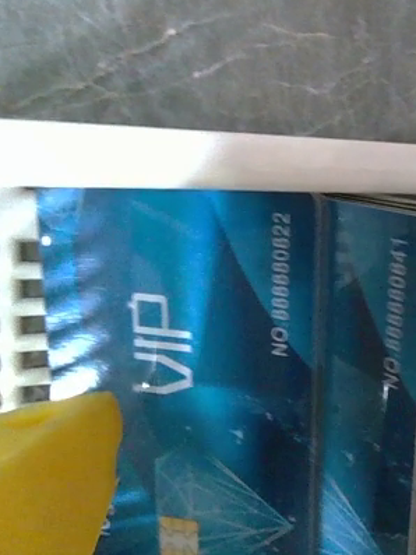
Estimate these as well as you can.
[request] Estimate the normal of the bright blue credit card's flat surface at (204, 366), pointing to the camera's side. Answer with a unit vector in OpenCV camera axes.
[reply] [-0.36, 0.31, -0.88]
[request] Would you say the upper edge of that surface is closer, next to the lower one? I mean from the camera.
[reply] yes
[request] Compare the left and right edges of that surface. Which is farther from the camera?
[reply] left
